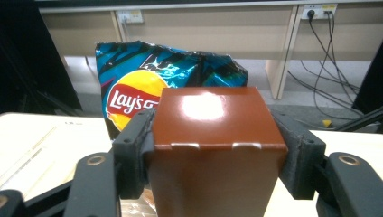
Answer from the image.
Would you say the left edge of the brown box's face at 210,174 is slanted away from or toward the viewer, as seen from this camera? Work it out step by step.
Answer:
Normal (right, down, forward): x=0.08, y=0.50, z=-0.86
Result: Toward
